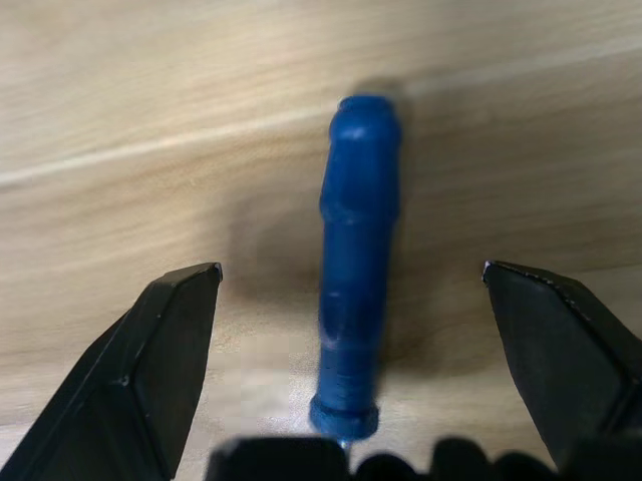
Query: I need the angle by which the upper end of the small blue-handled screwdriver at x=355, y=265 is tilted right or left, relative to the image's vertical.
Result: Right by 5°
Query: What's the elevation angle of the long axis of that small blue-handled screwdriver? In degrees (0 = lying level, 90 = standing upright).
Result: 5°
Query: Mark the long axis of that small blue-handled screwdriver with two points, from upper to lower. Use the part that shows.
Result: x=368, y=95 and x=340, y=443
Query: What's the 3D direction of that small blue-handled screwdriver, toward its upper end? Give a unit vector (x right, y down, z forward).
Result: [0.07, -1.00, -0.04]
